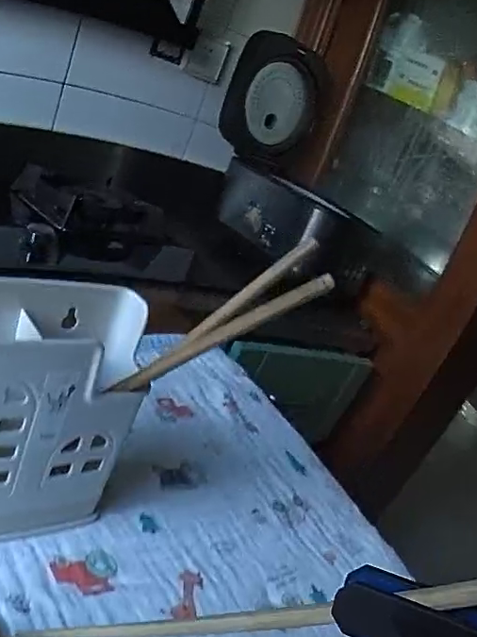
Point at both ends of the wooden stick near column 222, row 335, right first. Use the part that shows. column 333, row 279 and column 110, row 394
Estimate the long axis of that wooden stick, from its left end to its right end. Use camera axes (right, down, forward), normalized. x=0.87, y=-0.47, z=-0.12
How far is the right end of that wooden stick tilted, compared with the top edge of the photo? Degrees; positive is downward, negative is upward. -27
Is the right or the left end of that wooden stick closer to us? Right.
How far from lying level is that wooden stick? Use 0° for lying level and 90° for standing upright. 53 degrees.
